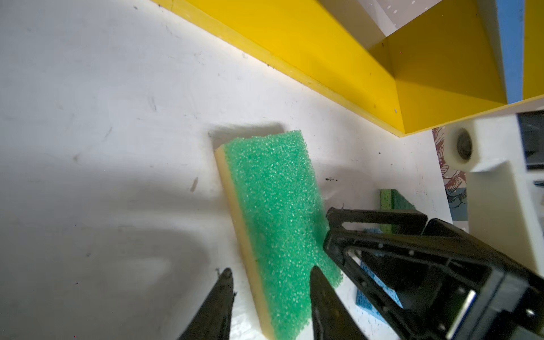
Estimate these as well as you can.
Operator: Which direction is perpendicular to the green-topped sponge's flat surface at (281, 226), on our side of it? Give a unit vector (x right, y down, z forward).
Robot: (0.61, -0.19, -0.77)
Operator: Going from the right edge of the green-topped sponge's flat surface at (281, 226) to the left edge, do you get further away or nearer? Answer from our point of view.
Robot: nearer
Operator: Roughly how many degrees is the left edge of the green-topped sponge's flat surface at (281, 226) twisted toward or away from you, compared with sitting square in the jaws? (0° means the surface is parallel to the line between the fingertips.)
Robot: 36 degrees toward
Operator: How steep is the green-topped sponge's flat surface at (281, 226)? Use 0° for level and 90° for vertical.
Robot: 2 degrees
